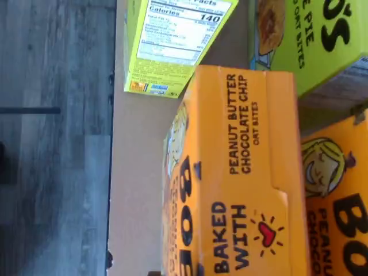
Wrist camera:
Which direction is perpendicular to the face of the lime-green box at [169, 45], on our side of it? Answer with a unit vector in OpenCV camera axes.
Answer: x=-0.05, y=0.97, z=-0.25
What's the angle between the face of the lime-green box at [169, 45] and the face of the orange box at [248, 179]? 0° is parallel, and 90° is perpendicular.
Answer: 89 deg.
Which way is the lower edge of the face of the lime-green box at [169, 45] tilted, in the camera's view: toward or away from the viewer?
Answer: Away.
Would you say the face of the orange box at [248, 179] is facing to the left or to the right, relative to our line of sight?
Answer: Right.
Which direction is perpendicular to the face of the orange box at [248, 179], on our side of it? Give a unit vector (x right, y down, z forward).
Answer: x=0.15, y=-0.23, z=-0.96
